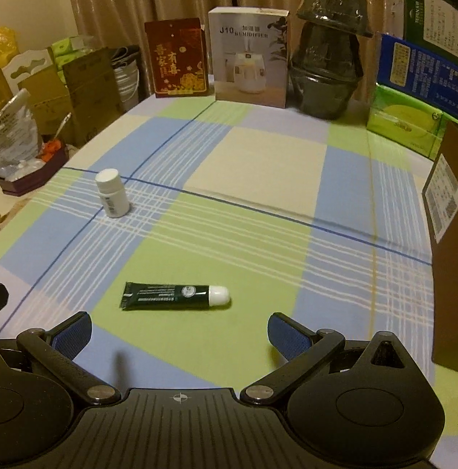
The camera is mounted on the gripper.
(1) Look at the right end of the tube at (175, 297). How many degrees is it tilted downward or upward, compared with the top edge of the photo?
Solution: 1 degree upward
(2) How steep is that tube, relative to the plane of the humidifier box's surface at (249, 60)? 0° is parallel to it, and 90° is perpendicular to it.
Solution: 17 degrees
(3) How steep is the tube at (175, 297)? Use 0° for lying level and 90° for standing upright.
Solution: 6 degrees
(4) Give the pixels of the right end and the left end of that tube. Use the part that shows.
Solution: (230, 295) and (120, 297)
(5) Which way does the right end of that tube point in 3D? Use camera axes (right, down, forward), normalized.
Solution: (1.00, -0.07, -0.05)
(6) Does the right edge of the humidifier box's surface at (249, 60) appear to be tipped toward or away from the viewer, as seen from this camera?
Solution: toward the viewer
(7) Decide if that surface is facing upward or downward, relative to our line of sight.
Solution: downward
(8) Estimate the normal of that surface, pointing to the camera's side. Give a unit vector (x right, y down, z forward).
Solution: (-0.28, 0.71, -0.65)
